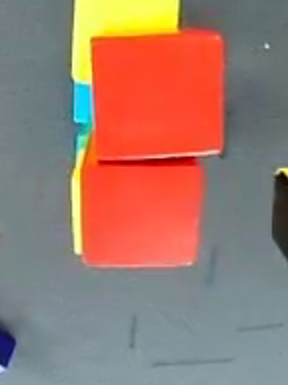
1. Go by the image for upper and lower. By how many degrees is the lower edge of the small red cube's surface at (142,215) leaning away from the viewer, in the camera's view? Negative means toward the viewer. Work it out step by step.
Normal (right, down, forward): x=0.04, y=0.45, z=-0.89
Result: 30
